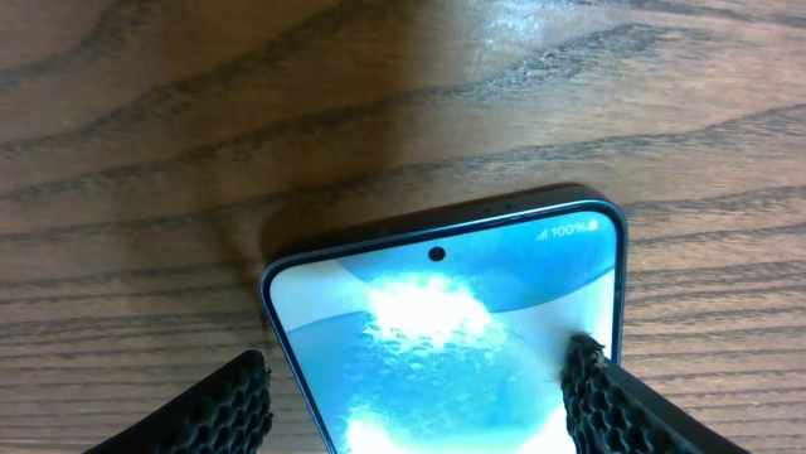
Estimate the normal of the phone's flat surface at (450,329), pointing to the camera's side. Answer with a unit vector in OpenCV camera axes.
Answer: x=0.01, y=0.45, z=-0.89
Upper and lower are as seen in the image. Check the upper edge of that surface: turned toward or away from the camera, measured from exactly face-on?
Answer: Toward
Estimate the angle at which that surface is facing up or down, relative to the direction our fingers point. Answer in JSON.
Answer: {"direction": "down", "degrees": 1}
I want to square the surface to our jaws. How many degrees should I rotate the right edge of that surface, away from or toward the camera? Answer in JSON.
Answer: {"turn": "toward", "degrees": 1}
